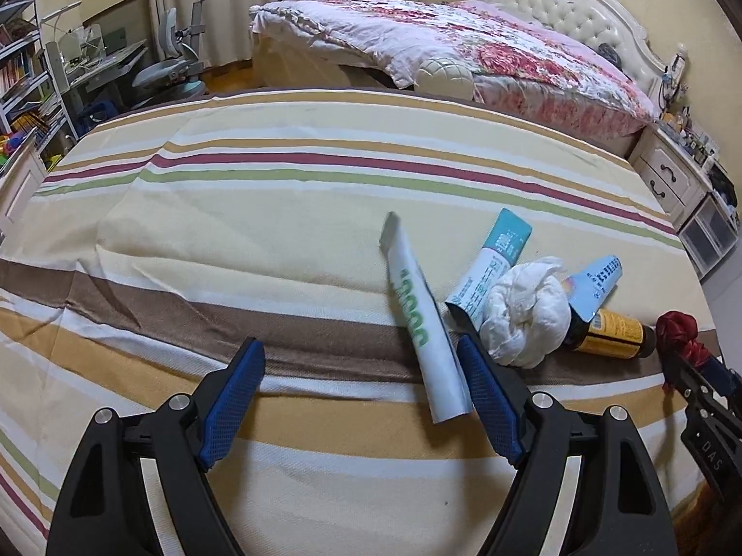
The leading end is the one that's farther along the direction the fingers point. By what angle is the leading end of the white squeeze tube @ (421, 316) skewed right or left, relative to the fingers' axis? 14° left
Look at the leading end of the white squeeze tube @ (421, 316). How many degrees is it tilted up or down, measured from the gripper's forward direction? 36° up
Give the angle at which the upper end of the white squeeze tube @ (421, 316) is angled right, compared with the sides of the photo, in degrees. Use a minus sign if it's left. -20
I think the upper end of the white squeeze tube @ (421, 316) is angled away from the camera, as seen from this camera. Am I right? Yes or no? Yes
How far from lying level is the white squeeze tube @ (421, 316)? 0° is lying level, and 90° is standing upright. 5°
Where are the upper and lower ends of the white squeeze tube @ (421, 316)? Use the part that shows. (383, 215) and (456, 417)
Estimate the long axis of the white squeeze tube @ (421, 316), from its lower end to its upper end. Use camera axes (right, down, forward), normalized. [-0.23, -0.79, 0.57]
